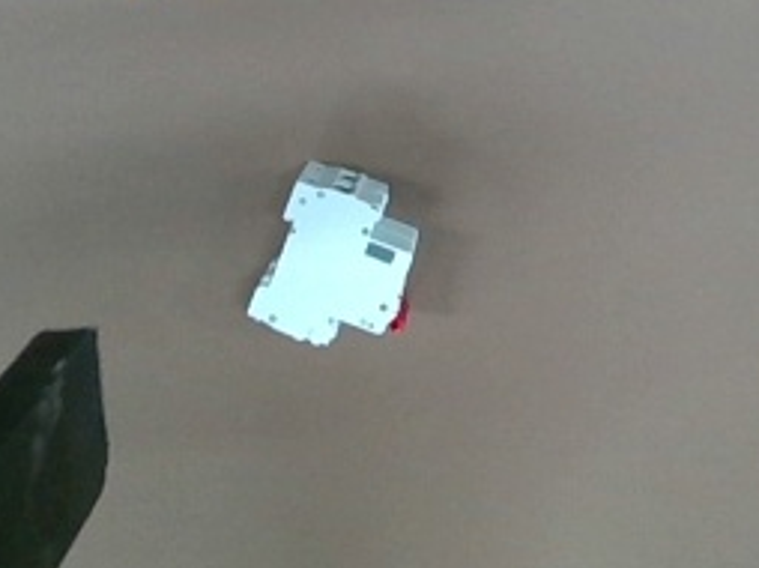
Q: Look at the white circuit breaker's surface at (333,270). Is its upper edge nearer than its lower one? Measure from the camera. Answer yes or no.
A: Yes
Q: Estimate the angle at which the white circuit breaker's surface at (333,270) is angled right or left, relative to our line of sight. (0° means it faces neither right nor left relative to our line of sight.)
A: 9 degrees left
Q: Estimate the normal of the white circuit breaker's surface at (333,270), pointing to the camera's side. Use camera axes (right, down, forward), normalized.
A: [-0.11, 0.37, -0.92]
